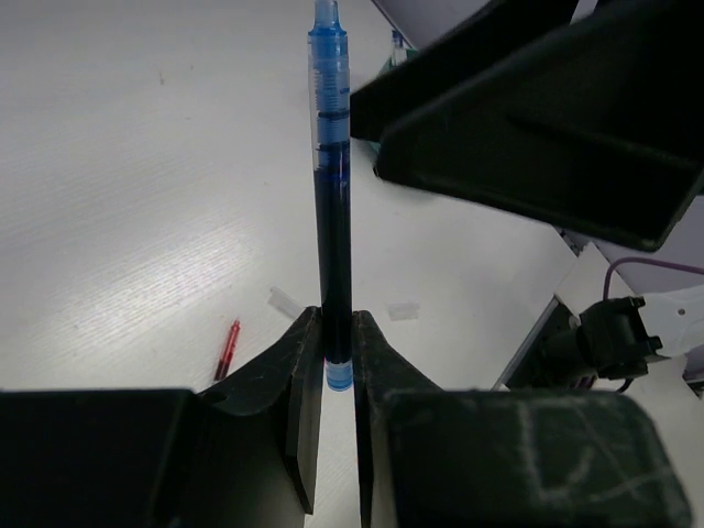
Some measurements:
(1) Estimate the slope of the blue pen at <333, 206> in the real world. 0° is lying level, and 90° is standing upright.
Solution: 49°.
